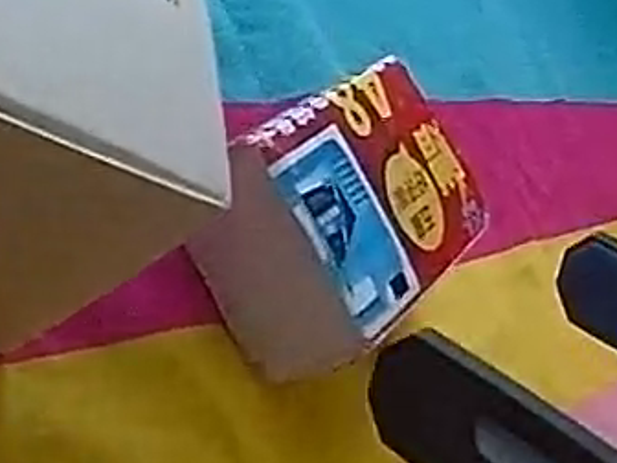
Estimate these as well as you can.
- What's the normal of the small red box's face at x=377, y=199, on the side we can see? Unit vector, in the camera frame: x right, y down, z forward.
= x=0.68, y=-0.38, z=-0.62
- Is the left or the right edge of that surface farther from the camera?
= The right edge.
